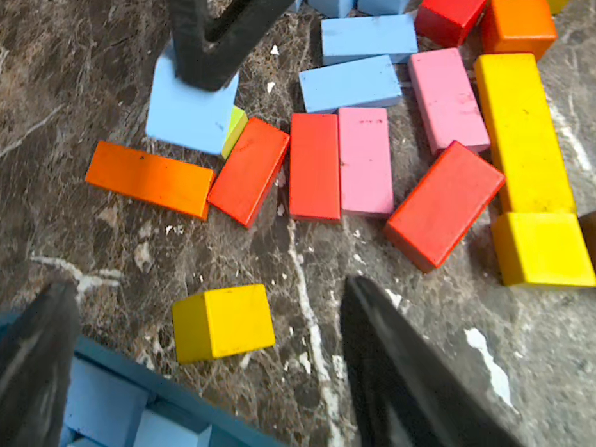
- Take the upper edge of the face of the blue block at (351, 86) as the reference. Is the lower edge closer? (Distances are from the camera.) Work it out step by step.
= Normal (right, down, forward): [-0.06, -0.16, -0.98]
Result: yes
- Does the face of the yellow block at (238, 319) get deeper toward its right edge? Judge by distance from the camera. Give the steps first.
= Normal (right, down, forward): [0.63, -0.28, -0.73]
Result: yes
